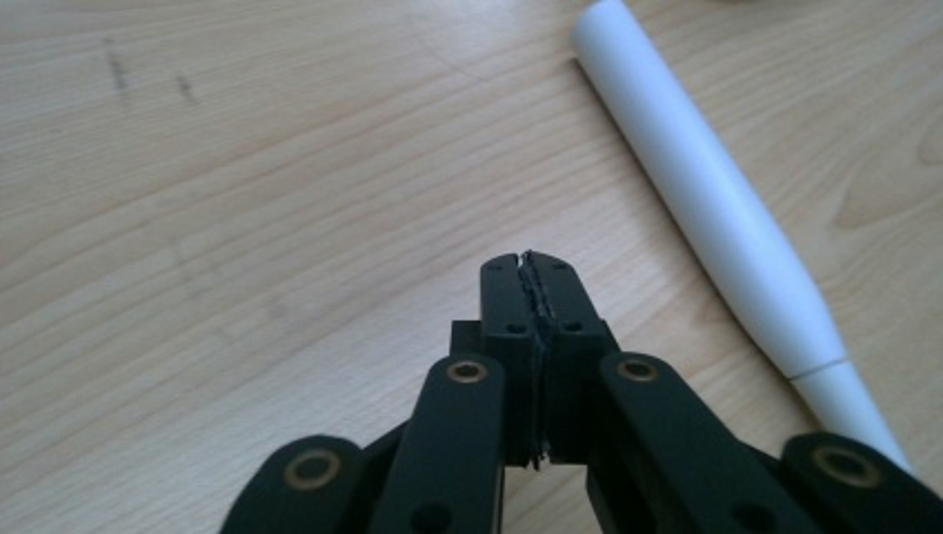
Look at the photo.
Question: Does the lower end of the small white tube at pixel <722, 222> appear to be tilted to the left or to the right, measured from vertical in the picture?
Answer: right

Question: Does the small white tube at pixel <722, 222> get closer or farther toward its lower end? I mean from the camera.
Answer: closer

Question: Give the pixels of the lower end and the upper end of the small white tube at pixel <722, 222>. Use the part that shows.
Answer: <886, 473> and <584, 12>

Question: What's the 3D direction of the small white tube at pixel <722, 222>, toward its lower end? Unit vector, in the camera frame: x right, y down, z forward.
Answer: (0.37, 0.86, -0.35)

